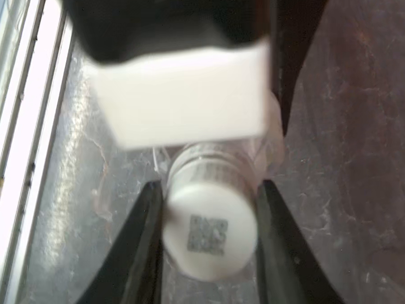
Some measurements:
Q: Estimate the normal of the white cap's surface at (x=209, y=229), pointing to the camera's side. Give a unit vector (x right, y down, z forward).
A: x=-0.07, y=0.47, z=-0.88
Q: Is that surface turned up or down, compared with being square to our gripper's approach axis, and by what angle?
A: Up by 19°.
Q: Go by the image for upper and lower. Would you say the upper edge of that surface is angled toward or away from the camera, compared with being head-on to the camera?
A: Toward.
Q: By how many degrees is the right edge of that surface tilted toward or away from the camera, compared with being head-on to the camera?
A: Toward by 4°.
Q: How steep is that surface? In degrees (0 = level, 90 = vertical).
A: 22°.
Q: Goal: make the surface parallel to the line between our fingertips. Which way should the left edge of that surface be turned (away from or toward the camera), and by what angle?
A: Turn it toward the camera by 3°.
